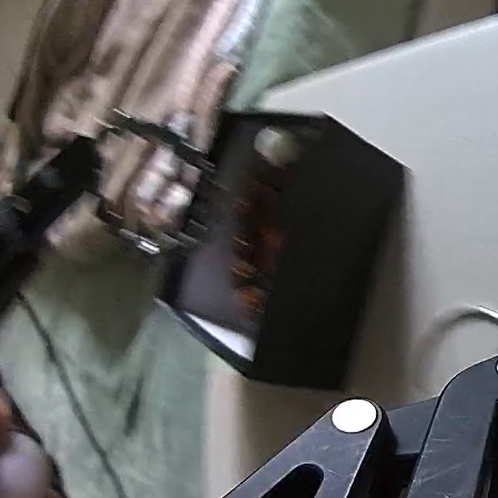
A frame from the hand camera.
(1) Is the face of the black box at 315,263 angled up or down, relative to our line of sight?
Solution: Down.
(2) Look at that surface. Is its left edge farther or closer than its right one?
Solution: Closer.
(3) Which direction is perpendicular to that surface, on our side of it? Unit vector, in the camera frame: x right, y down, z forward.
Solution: x=0.49, y=0.20, z=-0.85
